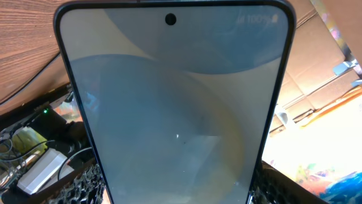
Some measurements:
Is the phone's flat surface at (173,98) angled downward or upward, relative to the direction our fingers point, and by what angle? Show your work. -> Normal (right, down, forward): (-0.02, 0.45, -0.89)
Fingers: (0.01, -0.44, 0.90)
Result: Down by 1 degree
